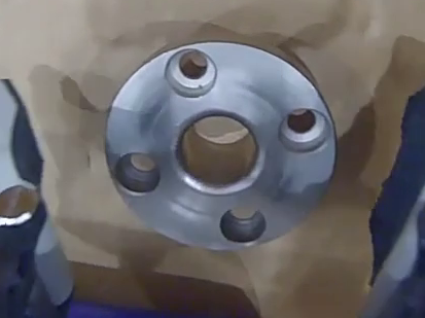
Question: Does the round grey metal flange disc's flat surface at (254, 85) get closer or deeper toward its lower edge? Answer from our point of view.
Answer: Deeper

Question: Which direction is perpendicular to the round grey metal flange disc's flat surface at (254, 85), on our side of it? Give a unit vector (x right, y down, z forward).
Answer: x=-0.08, y=0.39, z=-0.92

